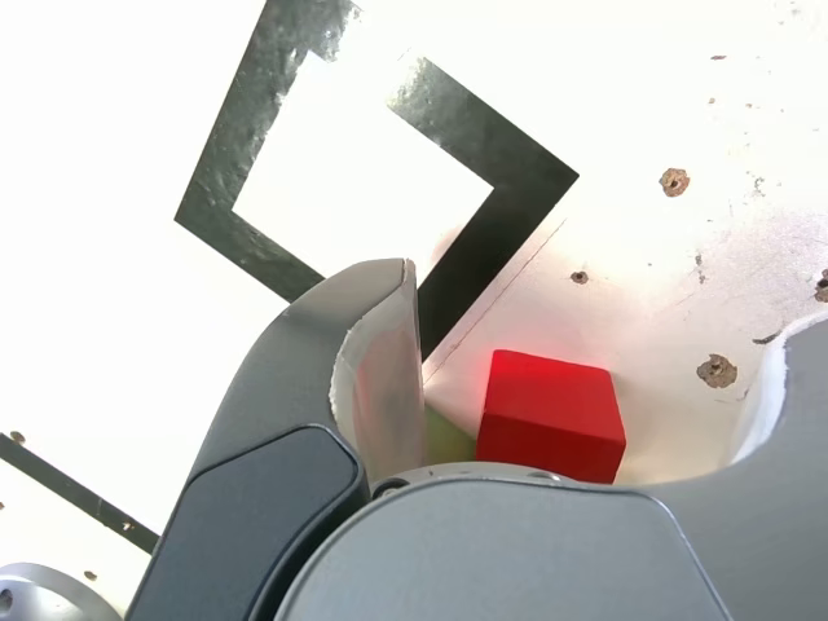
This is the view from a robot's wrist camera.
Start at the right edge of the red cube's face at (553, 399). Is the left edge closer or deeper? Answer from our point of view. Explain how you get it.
Normal (right, down, forward): (0.11, -0.89, -0.44)
Result: Closer.
